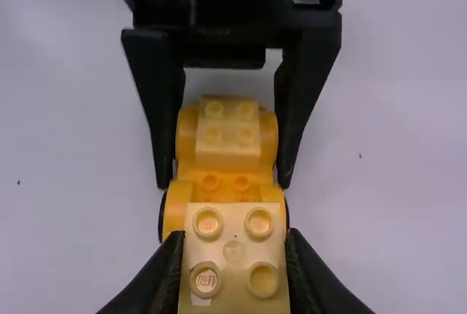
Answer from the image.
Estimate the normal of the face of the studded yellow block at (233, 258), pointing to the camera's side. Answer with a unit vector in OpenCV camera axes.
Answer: x=0.01, y=-0.47, z=-0.88
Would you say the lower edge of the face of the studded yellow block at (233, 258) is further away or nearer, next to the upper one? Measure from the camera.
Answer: nearer
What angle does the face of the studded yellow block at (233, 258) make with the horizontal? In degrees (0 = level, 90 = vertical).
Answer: 4 degrees
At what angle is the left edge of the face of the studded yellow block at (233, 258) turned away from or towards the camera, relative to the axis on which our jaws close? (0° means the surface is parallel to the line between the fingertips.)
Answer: towards by 2 degrees
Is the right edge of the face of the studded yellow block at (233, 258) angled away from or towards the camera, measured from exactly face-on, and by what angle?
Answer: away by 1 degree
